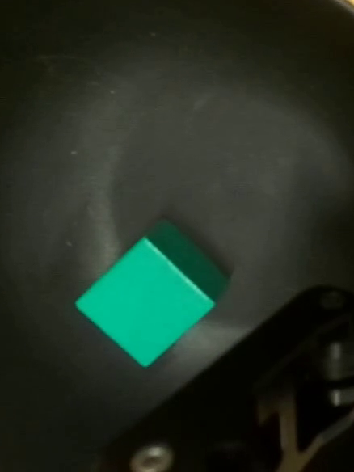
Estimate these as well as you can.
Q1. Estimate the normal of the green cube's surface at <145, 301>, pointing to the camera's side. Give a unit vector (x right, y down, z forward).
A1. [-0.28, 0.32, -0.91]

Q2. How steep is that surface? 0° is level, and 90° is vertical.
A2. 3°.

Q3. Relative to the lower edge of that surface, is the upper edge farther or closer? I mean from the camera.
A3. Closer.

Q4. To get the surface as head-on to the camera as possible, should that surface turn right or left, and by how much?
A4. Turn it 20° right.

